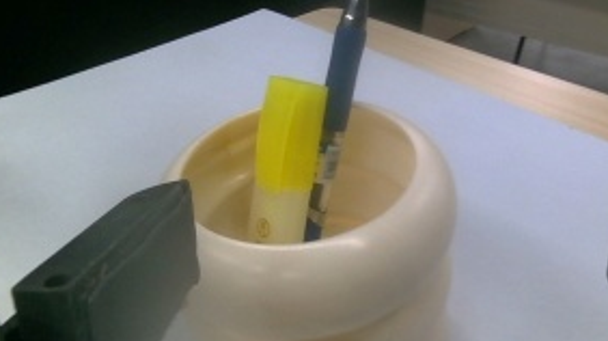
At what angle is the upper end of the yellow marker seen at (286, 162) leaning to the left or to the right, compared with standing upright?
21° right
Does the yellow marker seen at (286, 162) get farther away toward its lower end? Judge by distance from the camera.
Yep
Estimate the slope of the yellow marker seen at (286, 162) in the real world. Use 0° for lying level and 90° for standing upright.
62°
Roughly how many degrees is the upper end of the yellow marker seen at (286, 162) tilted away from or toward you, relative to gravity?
20° away
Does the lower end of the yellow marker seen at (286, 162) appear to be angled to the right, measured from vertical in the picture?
Nope
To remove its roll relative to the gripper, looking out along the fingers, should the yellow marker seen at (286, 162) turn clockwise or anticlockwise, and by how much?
Turn it 11° anticlockwise
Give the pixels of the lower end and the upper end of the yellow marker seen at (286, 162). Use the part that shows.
(273, 244) and (299, 81)
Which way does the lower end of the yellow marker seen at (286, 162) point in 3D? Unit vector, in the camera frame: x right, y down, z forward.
x=-0.16, y=0.95, z=0.26
